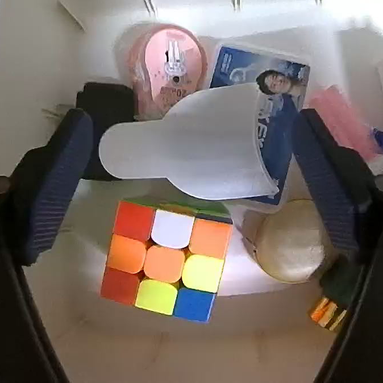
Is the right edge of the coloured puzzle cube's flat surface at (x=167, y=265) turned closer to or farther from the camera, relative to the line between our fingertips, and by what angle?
5° closer to the camera
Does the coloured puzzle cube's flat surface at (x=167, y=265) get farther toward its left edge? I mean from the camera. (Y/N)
Y
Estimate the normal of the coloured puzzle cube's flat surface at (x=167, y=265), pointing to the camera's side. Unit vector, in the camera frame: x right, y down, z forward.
(-0.07, 0.05, -1.00)
